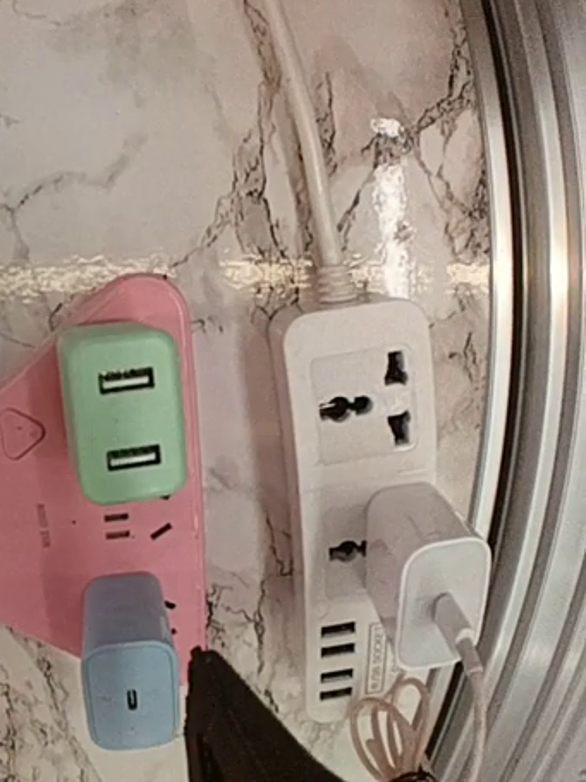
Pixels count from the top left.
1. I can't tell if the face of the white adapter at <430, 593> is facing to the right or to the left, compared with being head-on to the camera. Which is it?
right
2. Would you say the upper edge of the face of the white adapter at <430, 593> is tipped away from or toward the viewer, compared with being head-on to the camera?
toward
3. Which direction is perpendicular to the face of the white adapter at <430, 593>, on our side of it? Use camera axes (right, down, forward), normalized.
x=0.13, y=0.19, z=-0.97
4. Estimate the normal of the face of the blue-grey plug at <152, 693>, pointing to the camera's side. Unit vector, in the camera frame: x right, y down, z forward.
x=0.27, y=0.17, z=-0.95
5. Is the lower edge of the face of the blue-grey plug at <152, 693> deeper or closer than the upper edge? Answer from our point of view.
deeper
